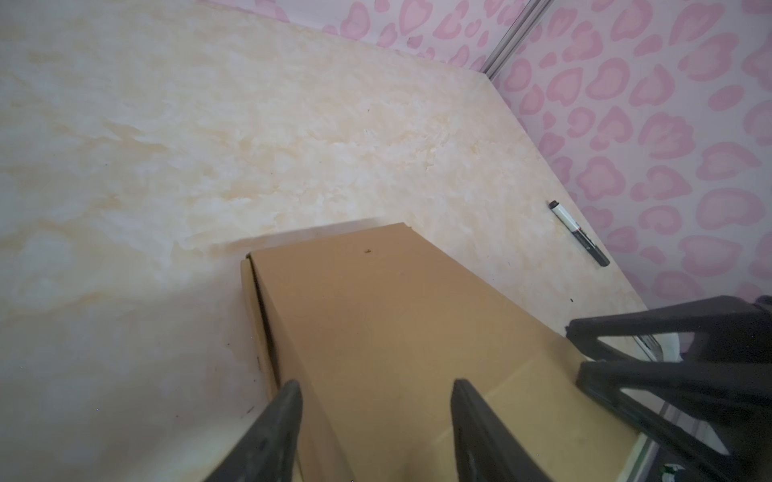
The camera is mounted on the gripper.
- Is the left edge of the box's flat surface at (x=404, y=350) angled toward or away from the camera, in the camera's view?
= Toward.
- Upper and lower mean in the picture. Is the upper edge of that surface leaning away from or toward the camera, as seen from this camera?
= Away.
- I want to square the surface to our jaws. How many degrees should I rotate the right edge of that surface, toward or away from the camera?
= Turn it 7 degrees toward the camera.
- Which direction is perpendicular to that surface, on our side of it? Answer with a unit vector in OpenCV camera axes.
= (0.13, -0.88, -0.45)
